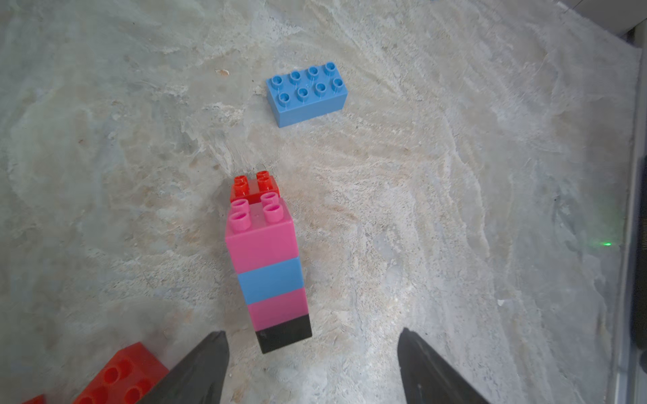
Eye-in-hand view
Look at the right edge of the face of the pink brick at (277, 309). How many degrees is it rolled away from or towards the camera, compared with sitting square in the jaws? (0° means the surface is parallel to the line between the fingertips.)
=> 17 deg away
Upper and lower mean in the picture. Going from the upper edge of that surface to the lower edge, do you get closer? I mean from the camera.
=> nope
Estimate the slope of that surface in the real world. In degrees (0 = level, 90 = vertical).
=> 37 deg
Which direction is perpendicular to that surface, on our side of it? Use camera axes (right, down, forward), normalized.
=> (0.33, 0.34, -0.88)
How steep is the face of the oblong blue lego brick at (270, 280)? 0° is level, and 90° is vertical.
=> 37 deg
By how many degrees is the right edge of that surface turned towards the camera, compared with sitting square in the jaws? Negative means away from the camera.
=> -16
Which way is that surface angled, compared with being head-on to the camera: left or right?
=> right
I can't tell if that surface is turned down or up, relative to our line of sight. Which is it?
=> down
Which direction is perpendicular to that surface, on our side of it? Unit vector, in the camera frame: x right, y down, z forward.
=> (0.32, 0.33, -0.89)
